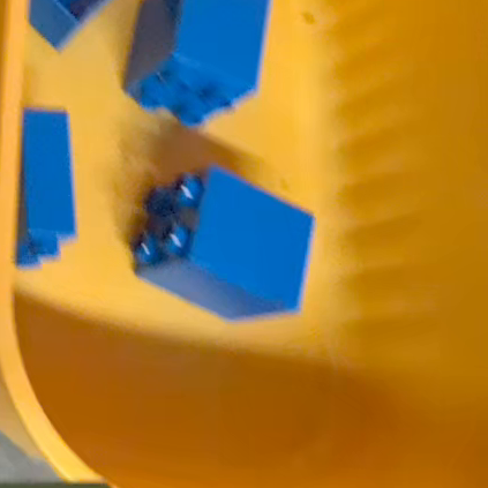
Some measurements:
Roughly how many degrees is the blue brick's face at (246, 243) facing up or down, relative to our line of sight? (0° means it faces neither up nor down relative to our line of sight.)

13° up.

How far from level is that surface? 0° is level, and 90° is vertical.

1°.

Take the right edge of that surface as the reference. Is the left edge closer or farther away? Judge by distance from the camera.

Closer.

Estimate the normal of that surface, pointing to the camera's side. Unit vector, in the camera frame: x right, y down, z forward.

x=0.58, y=-0.19, z=-0.79

